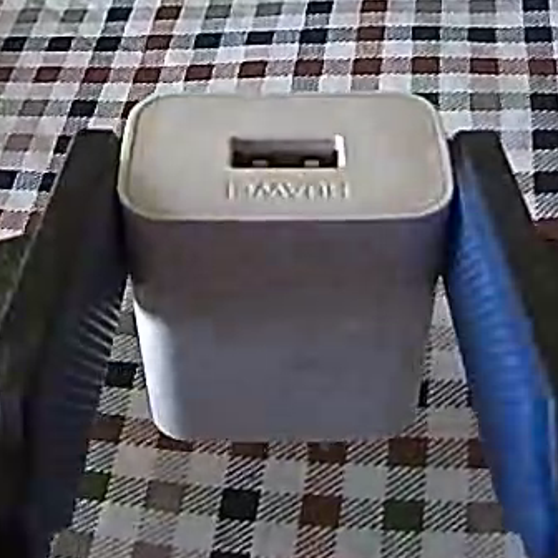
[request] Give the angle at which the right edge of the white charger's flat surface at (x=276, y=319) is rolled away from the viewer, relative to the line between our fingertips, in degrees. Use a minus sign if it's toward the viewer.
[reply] 1
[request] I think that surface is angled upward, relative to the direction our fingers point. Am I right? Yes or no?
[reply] no
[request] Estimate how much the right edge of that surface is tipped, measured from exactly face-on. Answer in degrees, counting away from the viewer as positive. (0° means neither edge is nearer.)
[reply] 1
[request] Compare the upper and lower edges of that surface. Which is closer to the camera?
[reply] upper
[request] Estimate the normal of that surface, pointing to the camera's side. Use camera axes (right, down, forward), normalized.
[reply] (0.01, 0.76, -0.65)
